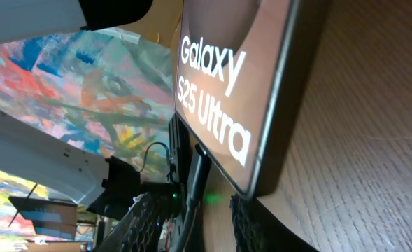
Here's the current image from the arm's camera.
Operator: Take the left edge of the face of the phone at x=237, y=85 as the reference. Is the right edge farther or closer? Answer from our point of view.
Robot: Closer.
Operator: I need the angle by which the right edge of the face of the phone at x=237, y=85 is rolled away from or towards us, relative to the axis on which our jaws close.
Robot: Towards by 70°.
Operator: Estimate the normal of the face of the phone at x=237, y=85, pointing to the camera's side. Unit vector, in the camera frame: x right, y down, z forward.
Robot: x=-0.91, y=0.02, z=-0.41
